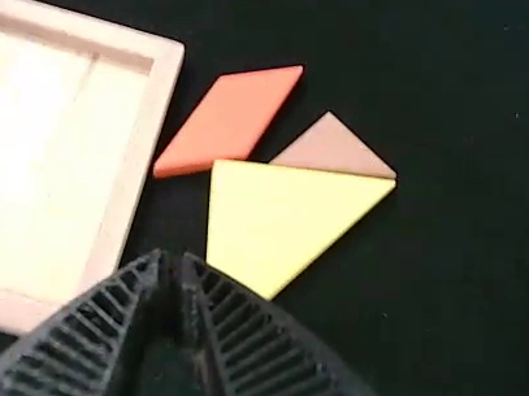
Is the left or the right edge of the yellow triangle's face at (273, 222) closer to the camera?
The left edge

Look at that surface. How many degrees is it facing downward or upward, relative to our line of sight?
Upward by 18°

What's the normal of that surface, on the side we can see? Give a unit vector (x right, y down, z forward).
(0.18, -0.33, -0.92)

